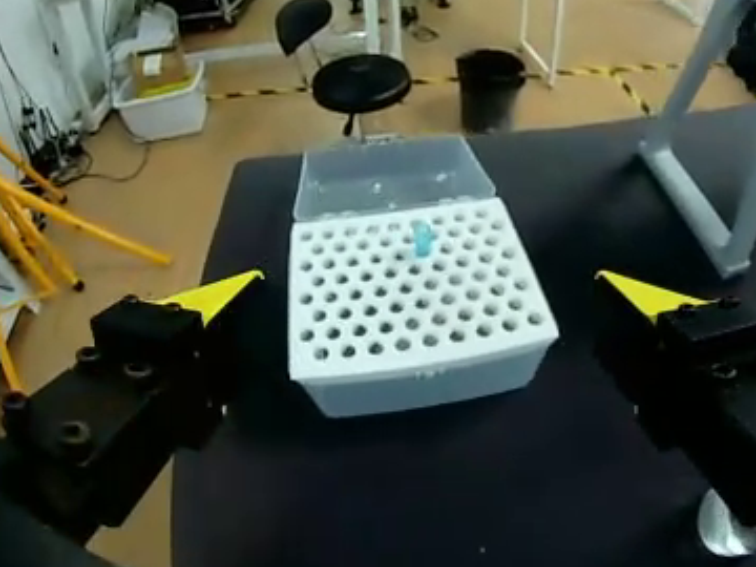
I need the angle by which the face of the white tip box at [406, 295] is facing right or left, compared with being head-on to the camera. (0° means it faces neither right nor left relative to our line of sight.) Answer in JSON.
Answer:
{"direction": "left", "degrees": 1}
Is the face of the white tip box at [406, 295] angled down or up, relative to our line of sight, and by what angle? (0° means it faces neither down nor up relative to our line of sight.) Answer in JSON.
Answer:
{"direction": "up", "degrees": 34}
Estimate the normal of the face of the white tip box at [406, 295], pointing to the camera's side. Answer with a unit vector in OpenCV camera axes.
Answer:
(-0.06, -0.58, -0.81)
